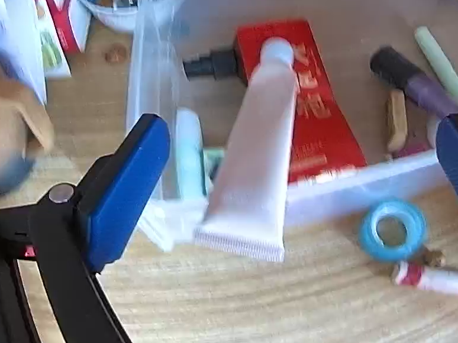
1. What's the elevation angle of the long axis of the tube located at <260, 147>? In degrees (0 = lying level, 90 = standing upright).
13 degrees
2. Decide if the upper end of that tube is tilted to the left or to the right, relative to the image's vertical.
right
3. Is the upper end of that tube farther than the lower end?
yes
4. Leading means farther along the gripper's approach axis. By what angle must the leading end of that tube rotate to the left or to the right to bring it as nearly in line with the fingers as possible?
turn it left by 4 degrees
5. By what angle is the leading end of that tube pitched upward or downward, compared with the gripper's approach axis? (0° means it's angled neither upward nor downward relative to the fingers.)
up by 13 degrees
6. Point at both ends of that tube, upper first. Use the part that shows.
<283, 39> and <239, 255>
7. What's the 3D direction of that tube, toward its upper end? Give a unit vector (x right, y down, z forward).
[0.22, -0.78, 0.59]
